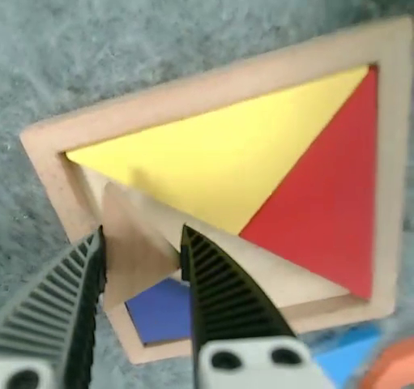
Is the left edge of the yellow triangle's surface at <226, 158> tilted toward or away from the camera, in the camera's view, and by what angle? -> Toward the camera by 8 deg.
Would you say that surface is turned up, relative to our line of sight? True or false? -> False.
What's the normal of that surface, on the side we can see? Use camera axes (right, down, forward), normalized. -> [0.07, 0.40, -0.91]
